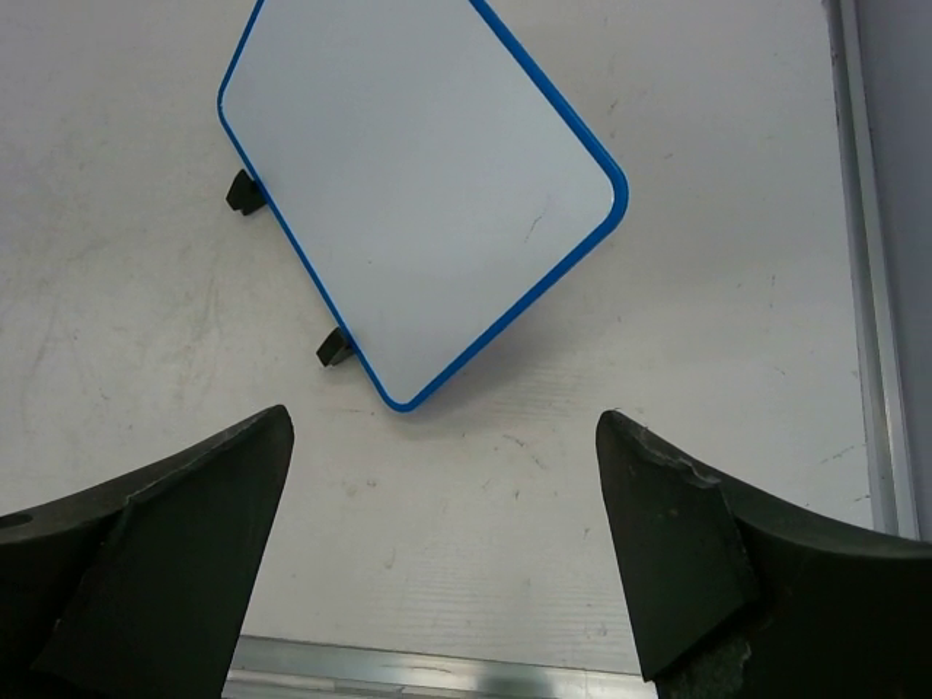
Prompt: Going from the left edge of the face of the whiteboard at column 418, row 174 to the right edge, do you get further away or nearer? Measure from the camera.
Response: nearer

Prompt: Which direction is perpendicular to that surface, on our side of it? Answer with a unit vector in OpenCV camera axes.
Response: [-0.60, 0.15, -0.78]

